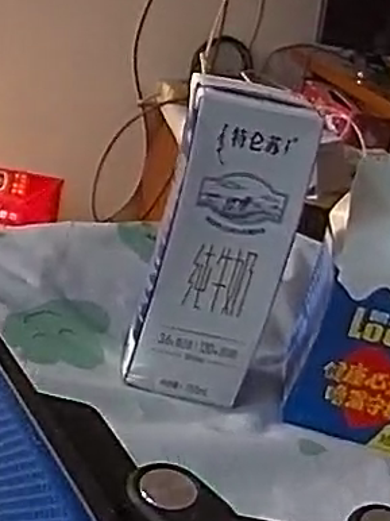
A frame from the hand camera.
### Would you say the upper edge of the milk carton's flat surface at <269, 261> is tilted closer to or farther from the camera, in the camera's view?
closer to the camera

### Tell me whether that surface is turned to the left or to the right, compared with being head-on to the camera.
to the right

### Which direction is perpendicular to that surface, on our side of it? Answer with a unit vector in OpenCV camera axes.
(0.07, 0.40, -0.91)

